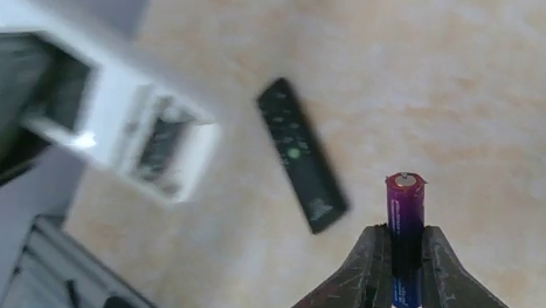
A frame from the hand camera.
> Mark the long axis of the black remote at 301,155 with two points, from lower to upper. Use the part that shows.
332,226 and 269,82
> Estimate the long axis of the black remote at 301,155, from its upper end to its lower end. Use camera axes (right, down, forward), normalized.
[0.31, 0.79, -0.53]
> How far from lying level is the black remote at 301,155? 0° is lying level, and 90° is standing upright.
0 degrees
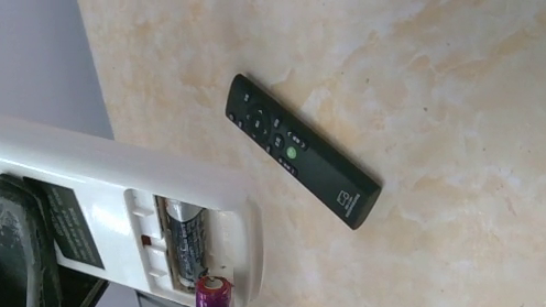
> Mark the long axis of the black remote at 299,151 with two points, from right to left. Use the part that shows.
372,212 and 226,89
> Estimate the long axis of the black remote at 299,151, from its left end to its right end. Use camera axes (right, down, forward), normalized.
[0.66, 0.56, -0.51]
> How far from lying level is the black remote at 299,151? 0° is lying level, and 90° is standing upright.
0 degrees
